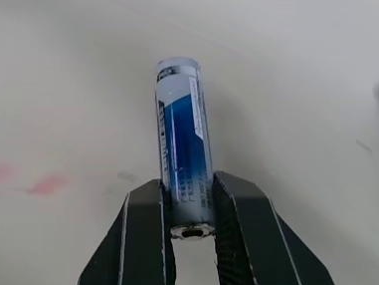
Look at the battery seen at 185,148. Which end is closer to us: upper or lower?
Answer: the lower end
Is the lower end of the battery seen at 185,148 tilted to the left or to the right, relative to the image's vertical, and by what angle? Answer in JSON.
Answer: {"direction": "right", "degrees": 8}
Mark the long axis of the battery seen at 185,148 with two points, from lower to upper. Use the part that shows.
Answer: 197,237 and 173,57
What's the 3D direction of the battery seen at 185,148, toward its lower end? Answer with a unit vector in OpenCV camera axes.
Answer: (0.12, 0.80, -0.58)
